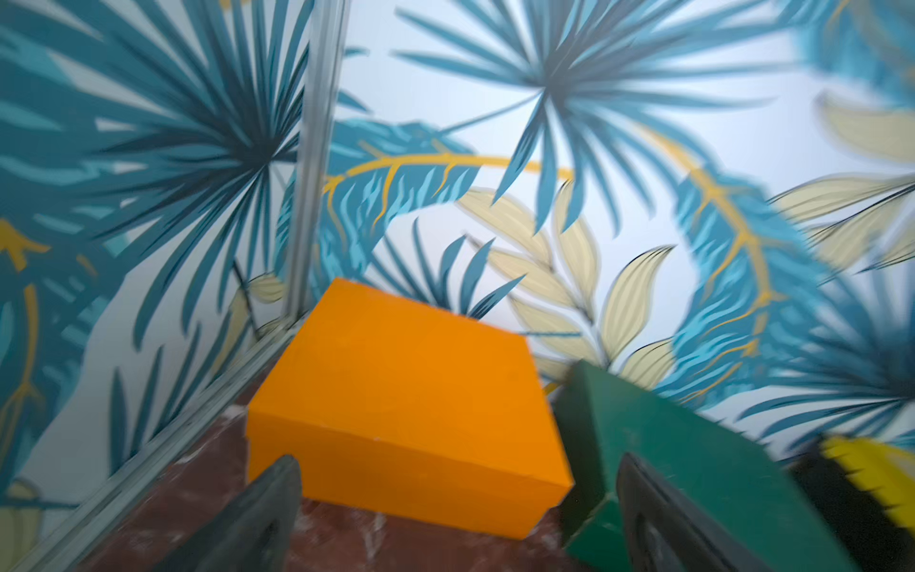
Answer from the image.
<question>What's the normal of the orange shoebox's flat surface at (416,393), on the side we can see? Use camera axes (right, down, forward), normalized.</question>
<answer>(0.34, -0.82, -0.45)</answer>
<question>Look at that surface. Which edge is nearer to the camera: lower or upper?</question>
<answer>the lower edge</answer>
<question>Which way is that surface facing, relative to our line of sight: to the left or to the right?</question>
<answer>to the right</answer>
